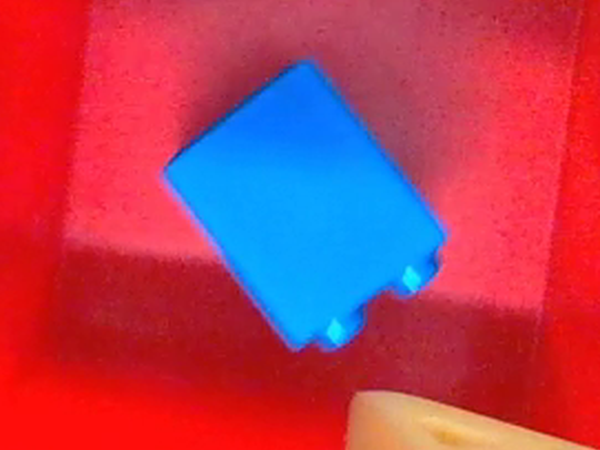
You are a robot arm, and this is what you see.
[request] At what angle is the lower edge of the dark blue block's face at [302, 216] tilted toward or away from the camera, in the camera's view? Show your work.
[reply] Normal (right, down, forward): (0.04, 0.08, -1.00)
Result: 4° away.
